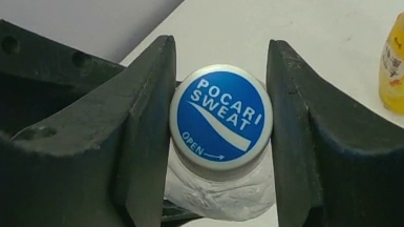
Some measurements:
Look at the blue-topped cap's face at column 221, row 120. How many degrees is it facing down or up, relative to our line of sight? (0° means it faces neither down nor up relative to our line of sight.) 9° up
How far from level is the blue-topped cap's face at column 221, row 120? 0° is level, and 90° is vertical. 22°
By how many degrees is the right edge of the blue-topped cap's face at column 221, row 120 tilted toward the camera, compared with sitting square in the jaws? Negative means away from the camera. -3
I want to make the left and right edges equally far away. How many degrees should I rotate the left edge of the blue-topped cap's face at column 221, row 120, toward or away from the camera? Turn it 2° away from the camera
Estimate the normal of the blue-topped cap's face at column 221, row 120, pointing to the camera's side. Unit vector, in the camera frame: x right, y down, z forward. [0.00, -0.17, -0.98]
